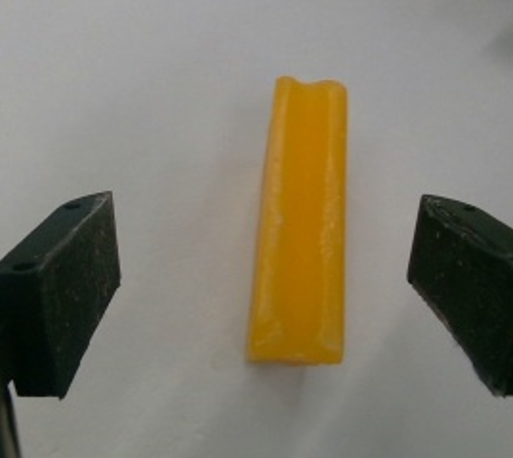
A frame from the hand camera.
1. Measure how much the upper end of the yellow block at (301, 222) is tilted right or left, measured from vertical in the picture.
Right by 4°.
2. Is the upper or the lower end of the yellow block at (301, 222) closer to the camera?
The lower end.
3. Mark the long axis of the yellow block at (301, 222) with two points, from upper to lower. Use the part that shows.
(311, 77) and (291, 366)
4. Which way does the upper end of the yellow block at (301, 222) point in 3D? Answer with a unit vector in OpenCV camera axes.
(0.11, -0.92, 0.37)
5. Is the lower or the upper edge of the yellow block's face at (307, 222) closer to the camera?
The lower edge.
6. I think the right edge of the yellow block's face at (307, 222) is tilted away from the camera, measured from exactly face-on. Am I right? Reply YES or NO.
YES
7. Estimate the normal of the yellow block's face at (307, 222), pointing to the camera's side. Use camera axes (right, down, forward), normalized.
(0.12, -0.36, -0.93)
